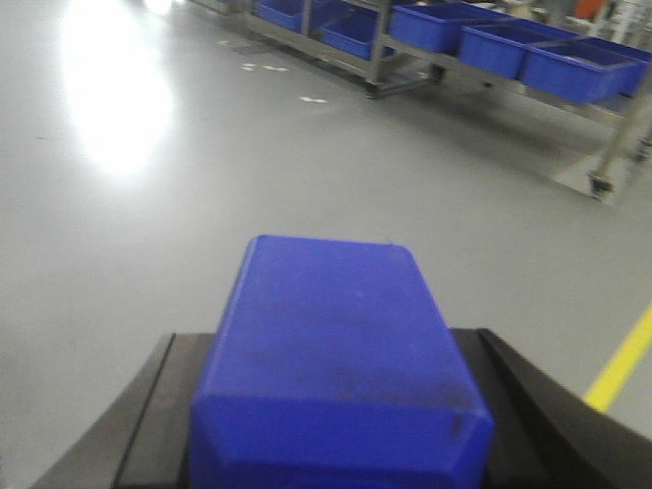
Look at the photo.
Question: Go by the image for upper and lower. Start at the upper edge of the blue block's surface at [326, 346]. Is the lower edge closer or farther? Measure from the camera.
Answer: Closer

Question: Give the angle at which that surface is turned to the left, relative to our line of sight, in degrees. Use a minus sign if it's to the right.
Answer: -7

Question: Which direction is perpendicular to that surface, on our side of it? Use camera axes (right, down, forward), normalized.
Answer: x=0.08, y=-0.90, z=-0.43

